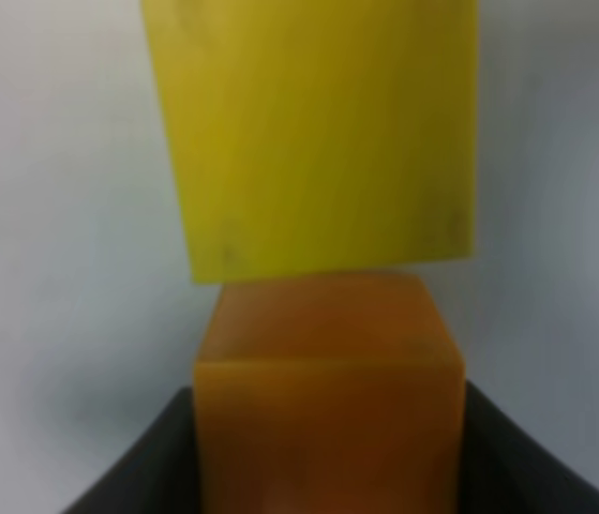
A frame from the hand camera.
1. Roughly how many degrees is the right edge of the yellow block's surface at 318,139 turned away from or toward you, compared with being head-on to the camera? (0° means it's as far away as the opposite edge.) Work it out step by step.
Normal (right, down, forward): x=0.03, y=0.32, z=-0.95
Result: 3 degrees away from me
